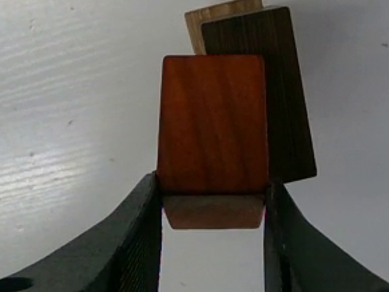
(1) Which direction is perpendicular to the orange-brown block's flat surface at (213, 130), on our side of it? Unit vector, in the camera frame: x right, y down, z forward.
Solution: (-0.03, -0.32, -0.95)
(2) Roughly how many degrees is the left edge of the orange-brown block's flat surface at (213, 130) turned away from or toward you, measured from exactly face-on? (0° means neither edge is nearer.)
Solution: 0°
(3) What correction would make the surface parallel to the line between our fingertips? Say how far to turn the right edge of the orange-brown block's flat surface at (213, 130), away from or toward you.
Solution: Turn it 3° toward me
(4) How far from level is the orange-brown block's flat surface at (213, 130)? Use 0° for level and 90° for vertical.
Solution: 35°
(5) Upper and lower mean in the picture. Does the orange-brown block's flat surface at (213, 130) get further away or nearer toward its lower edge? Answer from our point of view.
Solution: Nearer
